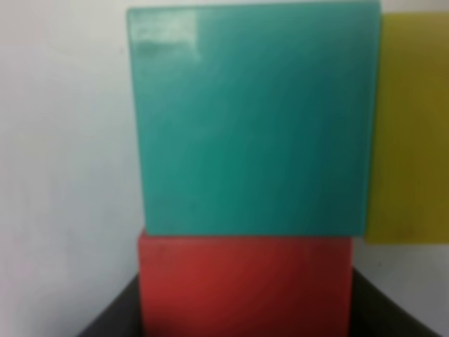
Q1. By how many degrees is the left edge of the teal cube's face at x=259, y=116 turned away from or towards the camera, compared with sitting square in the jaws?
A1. away by 1 deg

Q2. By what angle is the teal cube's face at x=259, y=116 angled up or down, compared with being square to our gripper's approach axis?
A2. up by 4 deg

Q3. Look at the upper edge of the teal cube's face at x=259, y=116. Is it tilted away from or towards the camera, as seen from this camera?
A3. towards

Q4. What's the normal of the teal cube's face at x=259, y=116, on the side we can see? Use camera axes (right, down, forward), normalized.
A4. x=0.01, y=0.31, z=-0.95

